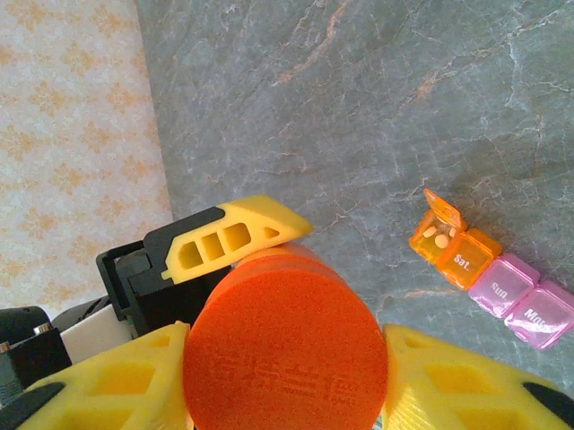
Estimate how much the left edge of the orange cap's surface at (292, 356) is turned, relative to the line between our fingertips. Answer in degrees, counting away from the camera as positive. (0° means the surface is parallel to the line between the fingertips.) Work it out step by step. Normal (right, down, forward): x=0.04, y=-0.01, z=-1.00
Line between the fingertips: x=1.00, y=0.00, z=-0.01
Result: -3
